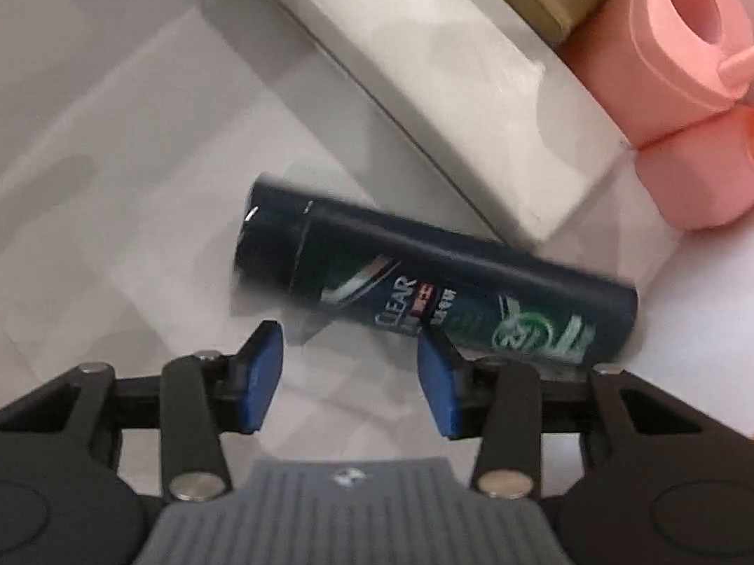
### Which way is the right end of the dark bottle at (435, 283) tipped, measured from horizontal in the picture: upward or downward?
Down

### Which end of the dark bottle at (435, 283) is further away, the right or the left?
Right

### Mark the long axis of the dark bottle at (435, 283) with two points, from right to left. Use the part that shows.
(631, 332) and (239, 229)

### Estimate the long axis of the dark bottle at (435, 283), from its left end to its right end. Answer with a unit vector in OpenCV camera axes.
x=0.96, y=0.26, z=0.09

